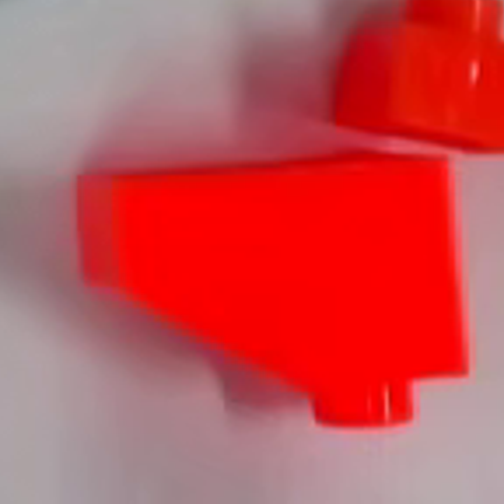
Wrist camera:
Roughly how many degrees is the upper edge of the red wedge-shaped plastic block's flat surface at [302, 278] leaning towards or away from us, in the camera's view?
8° towards us

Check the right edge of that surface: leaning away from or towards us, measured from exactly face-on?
away from us

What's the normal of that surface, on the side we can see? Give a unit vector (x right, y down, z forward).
x=0.28, y=0.12, z=-0.95

